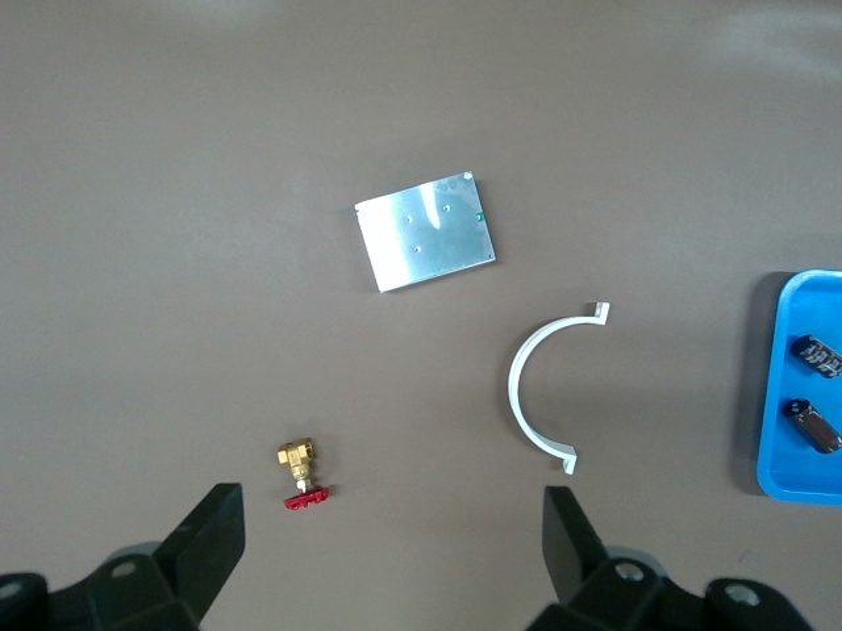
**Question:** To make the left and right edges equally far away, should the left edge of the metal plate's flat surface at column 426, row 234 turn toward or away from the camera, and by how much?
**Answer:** turn it 1° toward the camera

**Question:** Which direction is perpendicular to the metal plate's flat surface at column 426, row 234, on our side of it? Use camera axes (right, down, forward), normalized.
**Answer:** [-0.03, 0.09, -1.00]

